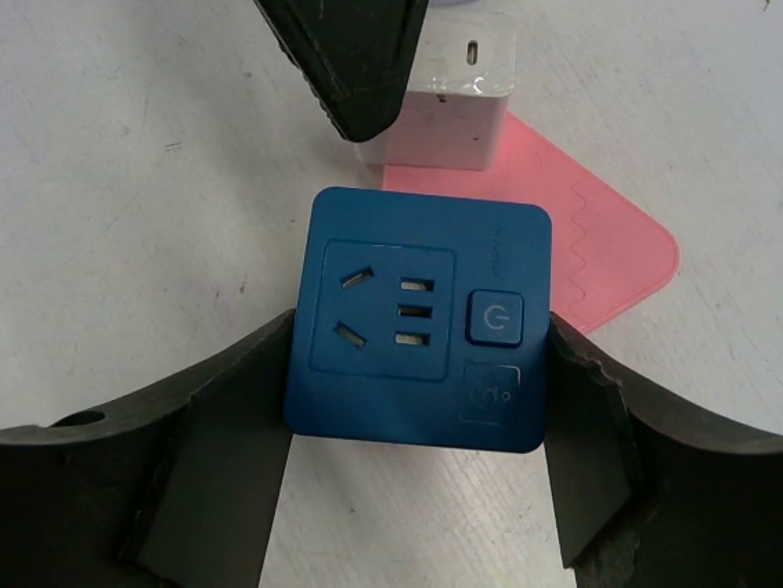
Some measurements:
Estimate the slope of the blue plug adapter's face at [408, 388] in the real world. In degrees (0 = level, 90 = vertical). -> 11°.
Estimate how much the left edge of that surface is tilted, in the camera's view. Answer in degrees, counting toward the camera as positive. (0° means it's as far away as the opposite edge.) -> -2
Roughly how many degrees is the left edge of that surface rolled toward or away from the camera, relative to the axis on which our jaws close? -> Toward by 2°.
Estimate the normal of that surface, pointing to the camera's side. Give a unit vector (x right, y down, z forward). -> [-0.06, -0.23, -0.97]
